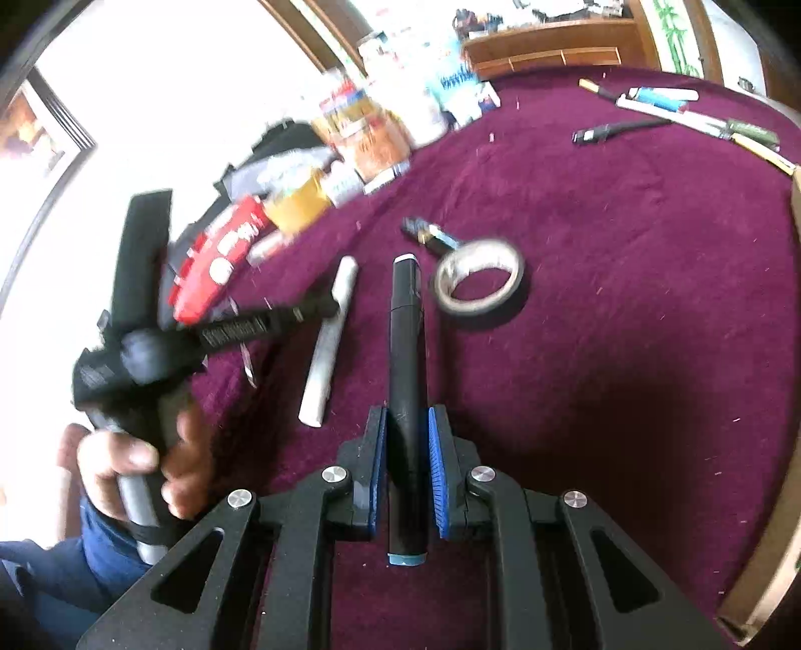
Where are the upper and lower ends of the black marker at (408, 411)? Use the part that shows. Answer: (406, 254) and (408, 565)
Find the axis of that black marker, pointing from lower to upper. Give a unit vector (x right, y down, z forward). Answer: x=0.00, y=-0.83, z=0.56
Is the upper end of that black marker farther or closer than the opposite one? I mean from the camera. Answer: Farther.
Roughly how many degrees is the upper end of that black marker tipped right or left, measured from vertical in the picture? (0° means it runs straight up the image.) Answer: 0 degrees.
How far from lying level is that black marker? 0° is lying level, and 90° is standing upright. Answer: 4 degrees.
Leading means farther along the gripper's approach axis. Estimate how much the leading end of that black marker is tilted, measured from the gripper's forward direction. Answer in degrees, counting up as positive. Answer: 44
